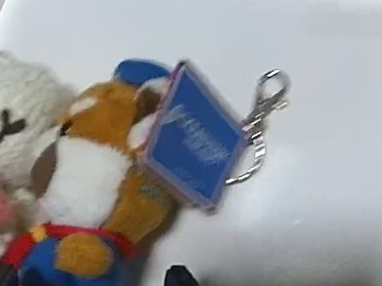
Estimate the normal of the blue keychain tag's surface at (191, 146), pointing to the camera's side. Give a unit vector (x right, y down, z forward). (0.80, 0.19, -0.56)
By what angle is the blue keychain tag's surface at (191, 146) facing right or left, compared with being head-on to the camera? Right by 55°
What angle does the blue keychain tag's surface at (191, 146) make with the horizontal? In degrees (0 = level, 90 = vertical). 73°
